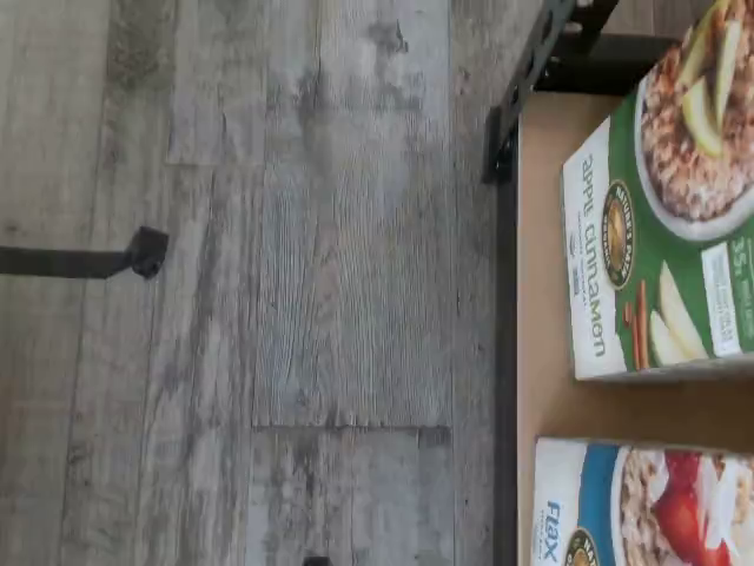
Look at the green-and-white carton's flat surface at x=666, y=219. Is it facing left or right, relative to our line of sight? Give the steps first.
Normal (right, down, forward): x=-1.00, y=0.00, z=-0.07
Result: Left

